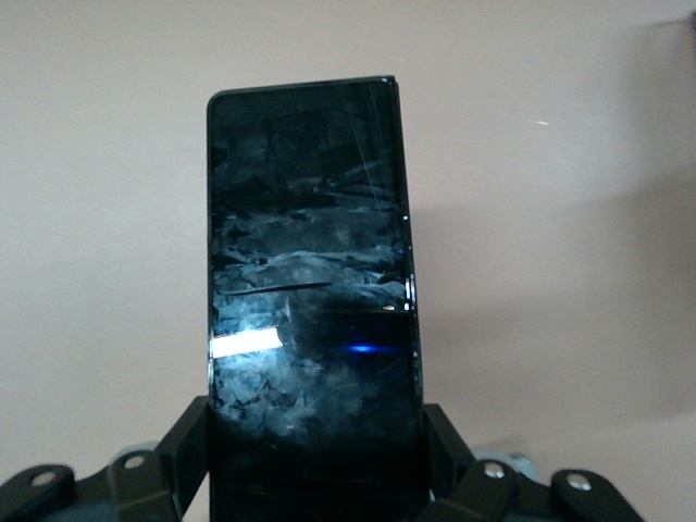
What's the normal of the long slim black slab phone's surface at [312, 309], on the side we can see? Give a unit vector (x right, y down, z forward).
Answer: (-0.08, -0.14, -0.99)
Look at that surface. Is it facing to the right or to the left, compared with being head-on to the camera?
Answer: left
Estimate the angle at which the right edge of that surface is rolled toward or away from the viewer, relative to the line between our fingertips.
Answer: 5° toward
